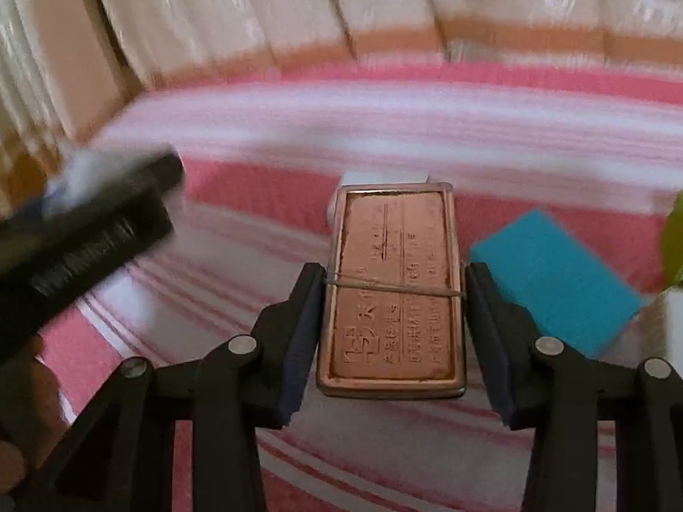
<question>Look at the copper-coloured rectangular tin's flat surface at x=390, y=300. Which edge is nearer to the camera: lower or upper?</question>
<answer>Lower</answer>
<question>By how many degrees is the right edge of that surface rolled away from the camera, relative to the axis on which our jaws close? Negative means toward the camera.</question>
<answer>-7</answer>
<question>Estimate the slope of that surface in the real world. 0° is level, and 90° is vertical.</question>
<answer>8°</answer>
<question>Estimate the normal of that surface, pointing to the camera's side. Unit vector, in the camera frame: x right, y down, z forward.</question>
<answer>x=-0.23, y=-0.51, z=-0.83</answer>
